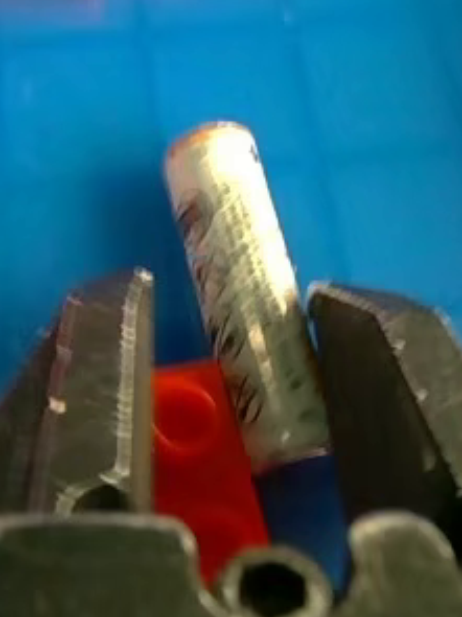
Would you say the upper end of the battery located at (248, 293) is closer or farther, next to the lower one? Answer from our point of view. farther
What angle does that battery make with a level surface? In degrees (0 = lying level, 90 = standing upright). 0°
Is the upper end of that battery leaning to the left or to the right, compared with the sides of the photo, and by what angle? to the left by 16°
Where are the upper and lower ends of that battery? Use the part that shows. (201, 126) and (295, 461)
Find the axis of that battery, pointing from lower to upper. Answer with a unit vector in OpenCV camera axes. x=-0.25, y=-0.91, z=0.34
